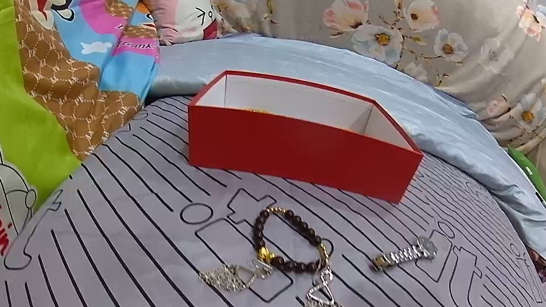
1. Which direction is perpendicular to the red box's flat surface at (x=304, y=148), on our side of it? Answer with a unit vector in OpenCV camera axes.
x=-0.05, y=0.50, z=-0.87
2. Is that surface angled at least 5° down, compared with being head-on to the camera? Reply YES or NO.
YES
